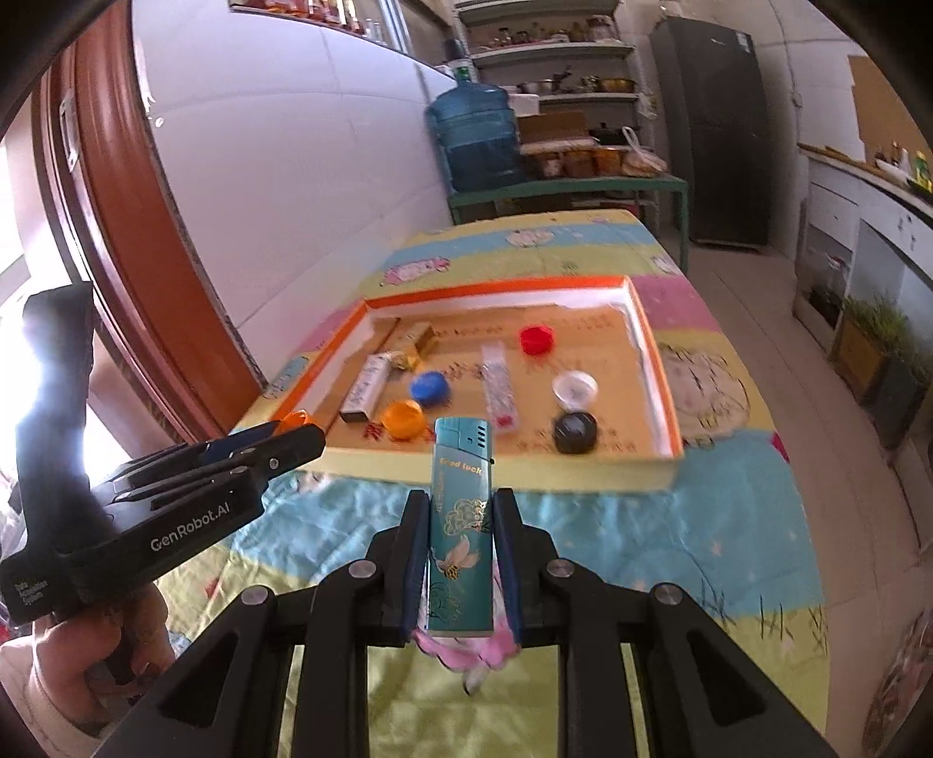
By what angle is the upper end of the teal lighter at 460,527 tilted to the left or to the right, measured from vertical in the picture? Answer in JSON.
{"direction": "none", "degrees": 0}
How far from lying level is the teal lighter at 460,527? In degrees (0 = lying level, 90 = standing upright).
14 degrees
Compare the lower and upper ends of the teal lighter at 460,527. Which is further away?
the upper end
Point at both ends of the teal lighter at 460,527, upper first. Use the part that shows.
461,417 and 459,637
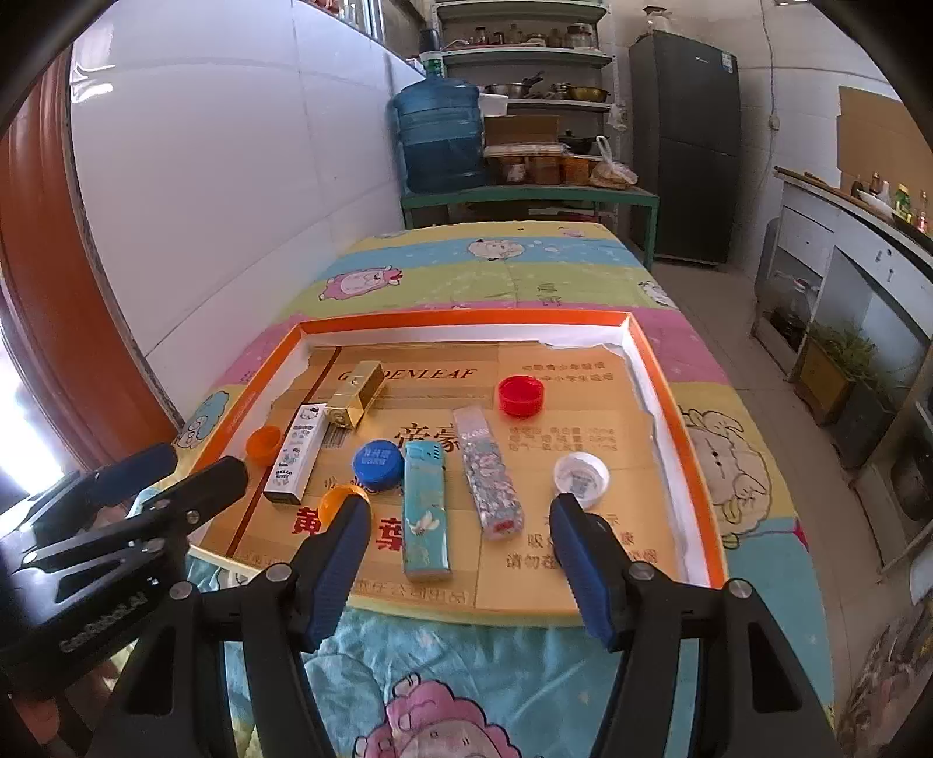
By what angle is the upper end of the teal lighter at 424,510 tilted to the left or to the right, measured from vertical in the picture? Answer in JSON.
{"direction": "left", "degrees": 1}
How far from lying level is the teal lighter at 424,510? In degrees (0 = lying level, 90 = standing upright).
2 degrees
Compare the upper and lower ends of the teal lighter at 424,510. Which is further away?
the upper end
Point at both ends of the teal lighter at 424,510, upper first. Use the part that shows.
424,440 and 426,580
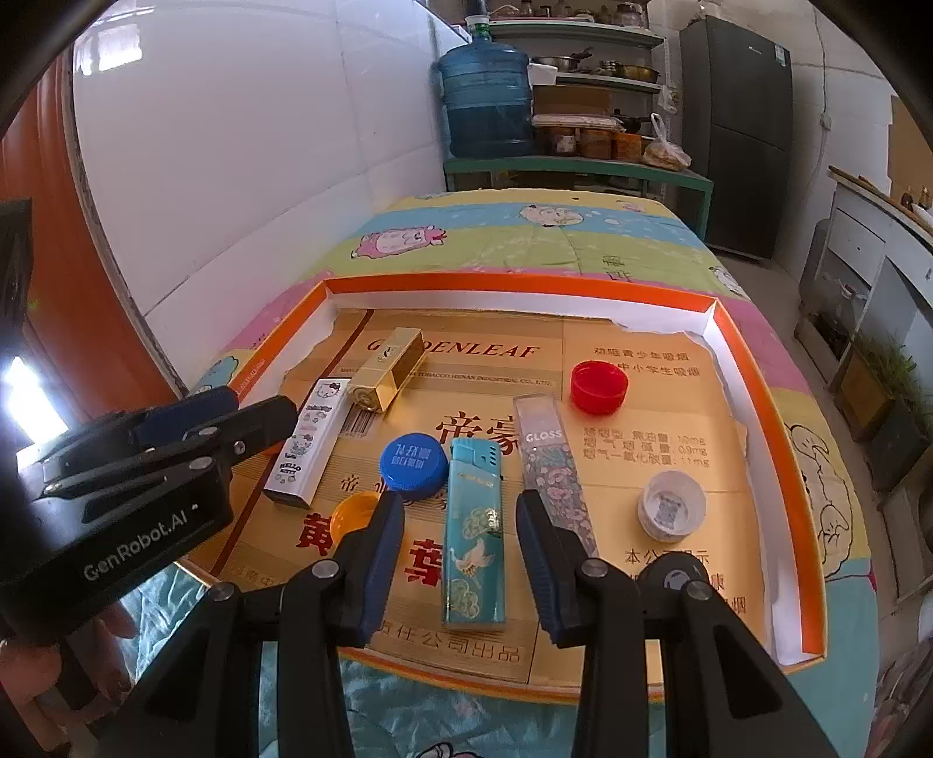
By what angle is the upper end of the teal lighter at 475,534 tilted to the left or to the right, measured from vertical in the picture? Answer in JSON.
{"direction": "right", "degrees": 2}
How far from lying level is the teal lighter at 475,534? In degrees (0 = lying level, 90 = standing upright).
2 degrees
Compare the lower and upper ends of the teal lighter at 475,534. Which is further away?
the upper end
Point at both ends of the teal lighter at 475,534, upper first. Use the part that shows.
478,438 and 471,628
